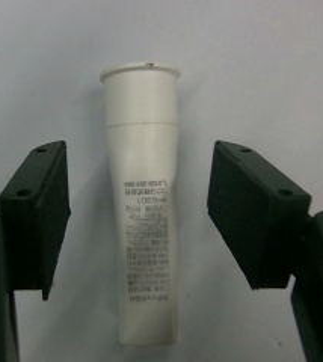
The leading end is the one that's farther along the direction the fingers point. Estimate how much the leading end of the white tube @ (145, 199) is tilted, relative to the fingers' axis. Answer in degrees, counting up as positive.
75

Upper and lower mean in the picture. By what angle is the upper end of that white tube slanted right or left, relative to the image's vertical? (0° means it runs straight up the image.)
3° left.

